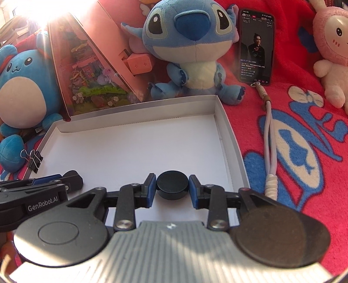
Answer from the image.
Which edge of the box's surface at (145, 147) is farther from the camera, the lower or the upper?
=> the upper edge
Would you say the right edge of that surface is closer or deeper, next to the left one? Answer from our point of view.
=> closer
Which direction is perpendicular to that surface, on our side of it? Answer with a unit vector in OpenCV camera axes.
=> x=-0.14, y=-0.64, z=-0.76
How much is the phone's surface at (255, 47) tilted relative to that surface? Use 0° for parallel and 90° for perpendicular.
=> 72 degrees
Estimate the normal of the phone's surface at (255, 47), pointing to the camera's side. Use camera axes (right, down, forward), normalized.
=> x=-0.21, y=0.54, z=-0.82
